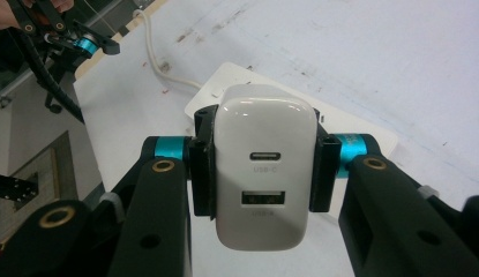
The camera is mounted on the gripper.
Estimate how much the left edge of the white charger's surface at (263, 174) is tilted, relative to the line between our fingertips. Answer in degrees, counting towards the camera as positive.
-2

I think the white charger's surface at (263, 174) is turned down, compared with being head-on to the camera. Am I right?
yes

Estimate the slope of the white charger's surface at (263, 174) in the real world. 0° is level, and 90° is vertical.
46°

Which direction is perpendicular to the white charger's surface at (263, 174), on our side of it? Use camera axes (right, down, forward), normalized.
[0.00, 0.24, -0.97]

